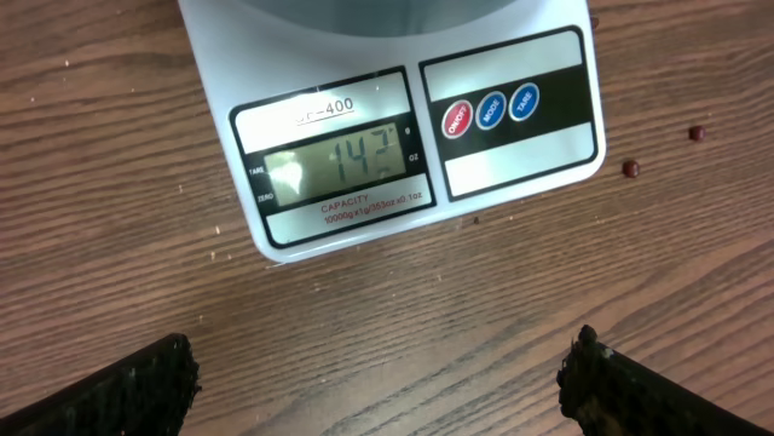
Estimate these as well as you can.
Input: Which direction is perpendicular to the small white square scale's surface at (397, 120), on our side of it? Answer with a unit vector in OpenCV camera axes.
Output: [0.13, 0.16, -0.98]
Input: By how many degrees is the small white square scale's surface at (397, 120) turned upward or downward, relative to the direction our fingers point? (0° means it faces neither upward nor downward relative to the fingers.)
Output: Upward by 17°
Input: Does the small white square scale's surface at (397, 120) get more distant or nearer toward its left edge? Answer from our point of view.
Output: Nearer
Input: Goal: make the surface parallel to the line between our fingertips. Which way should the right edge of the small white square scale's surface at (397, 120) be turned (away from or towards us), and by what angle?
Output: Turn it towards us by 8°
